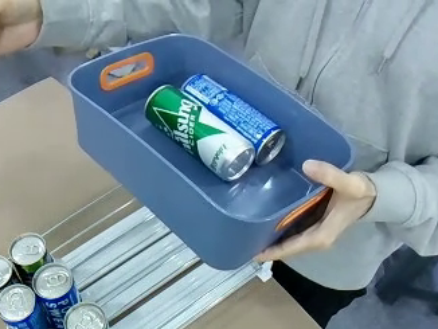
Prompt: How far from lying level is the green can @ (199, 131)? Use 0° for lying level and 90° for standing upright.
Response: 0 deg

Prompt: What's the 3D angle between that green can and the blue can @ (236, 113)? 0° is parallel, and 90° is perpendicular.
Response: 3 deg

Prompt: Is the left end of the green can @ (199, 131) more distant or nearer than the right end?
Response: More distant

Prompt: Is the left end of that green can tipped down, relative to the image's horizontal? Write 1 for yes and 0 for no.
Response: 0

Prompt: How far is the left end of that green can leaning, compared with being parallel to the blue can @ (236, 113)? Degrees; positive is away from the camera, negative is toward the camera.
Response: 3

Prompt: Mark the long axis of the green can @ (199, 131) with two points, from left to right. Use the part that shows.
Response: (150, 96) and (248, 169)

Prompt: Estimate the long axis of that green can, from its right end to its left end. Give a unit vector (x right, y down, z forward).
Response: [-0.71, -0.57, 0.42]

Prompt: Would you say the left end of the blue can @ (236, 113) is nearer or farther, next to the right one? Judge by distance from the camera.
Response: Farther

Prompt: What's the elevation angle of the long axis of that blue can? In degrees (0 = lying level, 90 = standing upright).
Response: 4 deg

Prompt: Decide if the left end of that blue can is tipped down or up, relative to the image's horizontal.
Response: Up

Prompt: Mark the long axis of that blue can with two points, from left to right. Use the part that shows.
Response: (188, 78) and (282, 149)

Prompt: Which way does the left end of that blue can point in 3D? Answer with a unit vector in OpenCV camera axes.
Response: [-0.71, -0.60, 0.37]

